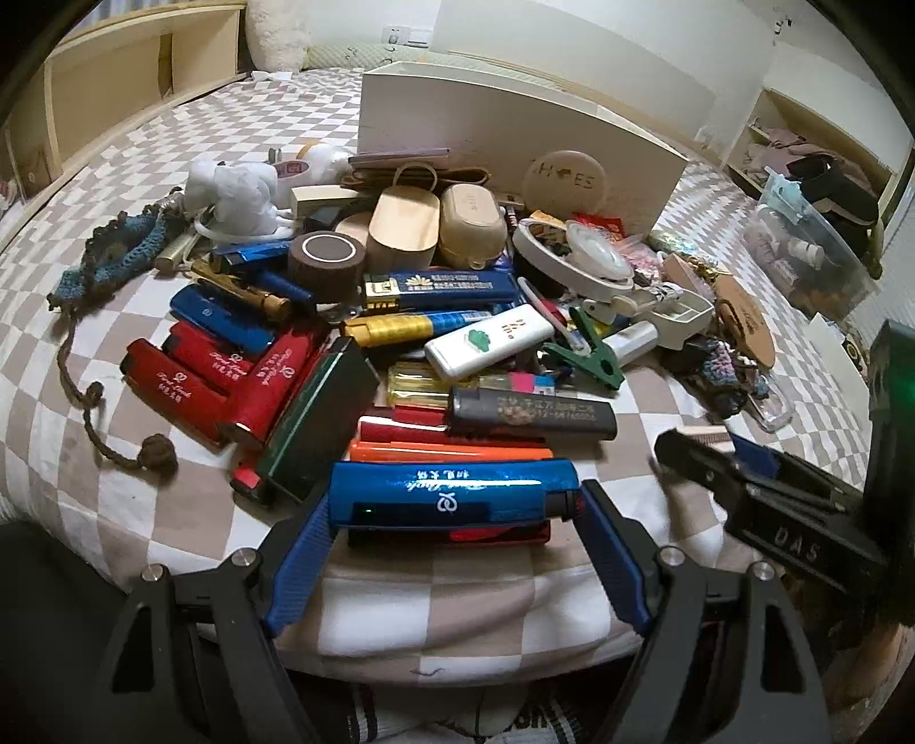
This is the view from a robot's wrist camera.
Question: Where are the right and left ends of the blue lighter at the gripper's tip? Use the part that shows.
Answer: (579, 488) and (328, 499)

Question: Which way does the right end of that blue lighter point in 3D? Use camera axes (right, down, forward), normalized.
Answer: (1.00, -0.01, 0.10)

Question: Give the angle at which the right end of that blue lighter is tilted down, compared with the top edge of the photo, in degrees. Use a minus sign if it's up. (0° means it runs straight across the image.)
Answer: -3

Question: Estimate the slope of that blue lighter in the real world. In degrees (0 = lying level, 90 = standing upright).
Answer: 6 deg

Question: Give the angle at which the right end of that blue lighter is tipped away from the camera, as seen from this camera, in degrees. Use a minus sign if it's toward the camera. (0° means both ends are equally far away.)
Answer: 5

